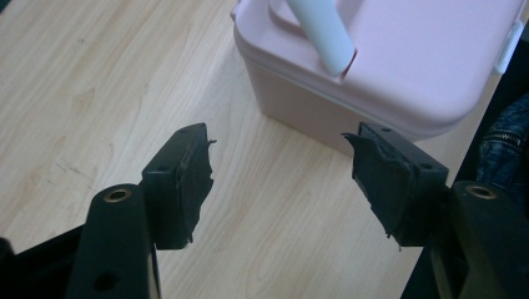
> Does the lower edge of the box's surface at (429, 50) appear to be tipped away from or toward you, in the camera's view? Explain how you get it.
Normal (right, down, forward): [-0.03, -0.17, -0.98]
Result: toward
